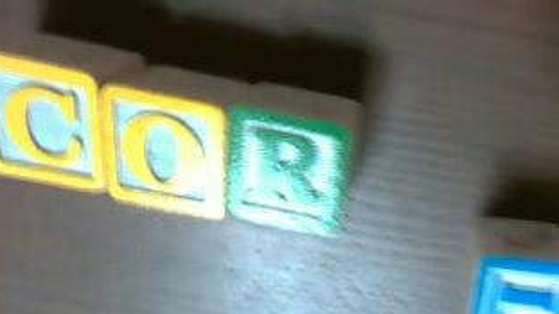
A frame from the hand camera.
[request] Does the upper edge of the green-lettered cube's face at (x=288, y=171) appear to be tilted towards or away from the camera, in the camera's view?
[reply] towards
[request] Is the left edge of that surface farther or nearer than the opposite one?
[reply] farther
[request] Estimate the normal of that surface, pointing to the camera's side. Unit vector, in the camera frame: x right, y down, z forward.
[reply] [-0.22, 0.26, -0.94]
